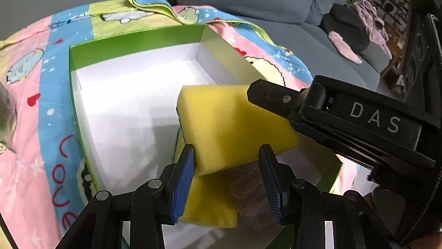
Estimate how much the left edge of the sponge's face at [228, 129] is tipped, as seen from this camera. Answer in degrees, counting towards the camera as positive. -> 23
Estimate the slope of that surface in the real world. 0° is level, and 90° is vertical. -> 18 deg
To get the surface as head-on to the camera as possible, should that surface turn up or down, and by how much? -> turn it 16 deg down
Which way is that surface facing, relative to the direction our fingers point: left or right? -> right
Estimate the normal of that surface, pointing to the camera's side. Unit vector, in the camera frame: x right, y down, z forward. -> x=0.34, y=-0.27, z=-0.90
